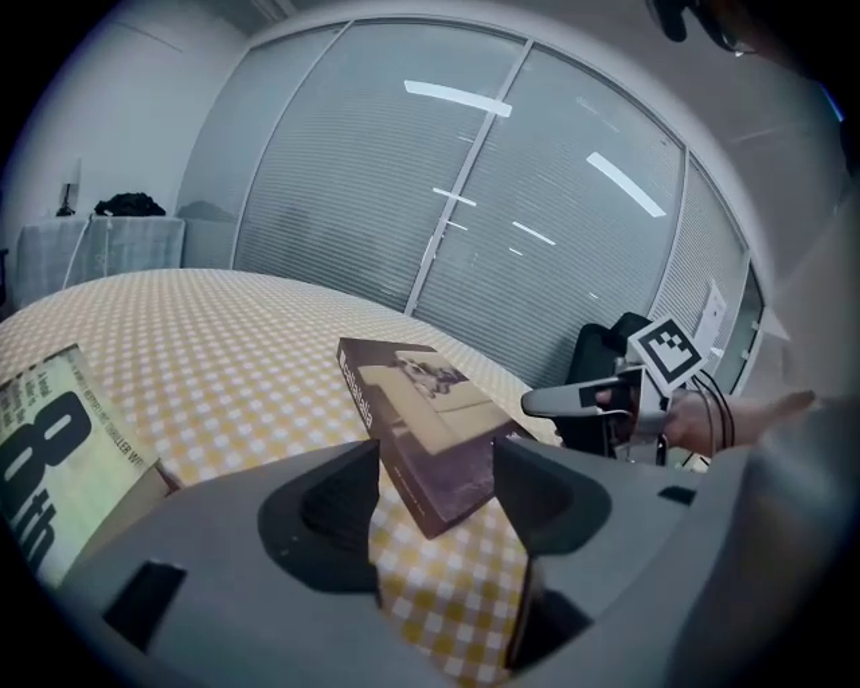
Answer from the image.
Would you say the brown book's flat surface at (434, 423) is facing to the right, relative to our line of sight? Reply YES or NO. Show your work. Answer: Normal (right, down, forward): (0.35, -0.87, -0.35)
Result: YES
